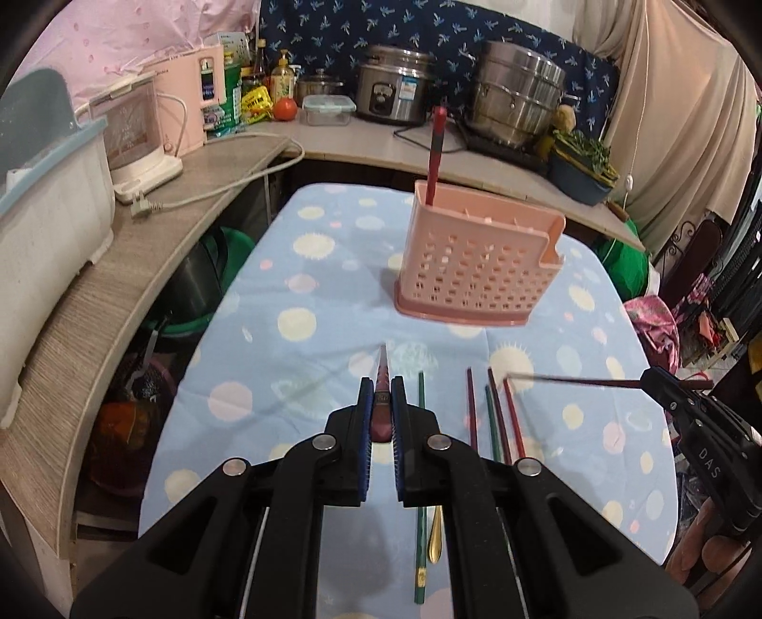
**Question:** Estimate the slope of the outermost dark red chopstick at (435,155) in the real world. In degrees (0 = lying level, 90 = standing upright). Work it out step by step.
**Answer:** Ends: upper (441,106); lower (428,205)
Axis, lower to upper (right, down, forward): [-0.03, -0.41, -0.91]
Up: [0.12, -0.64, -0.76]
Result: 72 degrees

